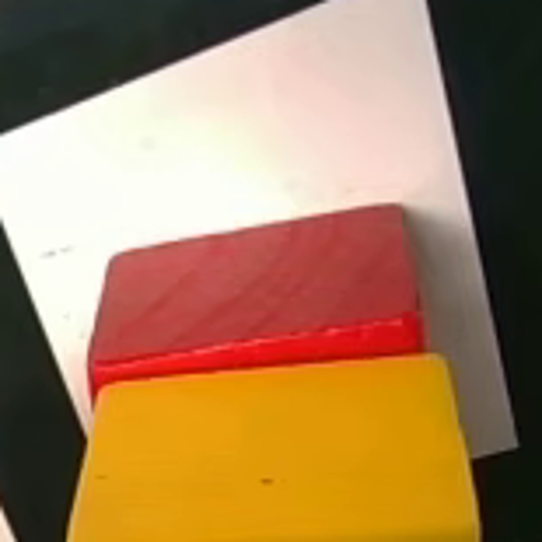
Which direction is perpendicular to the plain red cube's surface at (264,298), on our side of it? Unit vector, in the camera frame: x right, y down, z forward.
x=-0.14, y=-0.92, z=-0.37
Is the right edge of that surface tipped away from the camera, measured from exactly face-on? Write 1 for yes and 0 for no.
0
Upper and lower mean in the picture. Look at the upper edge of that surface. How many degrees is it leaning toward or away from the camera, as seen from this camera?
67 deg away
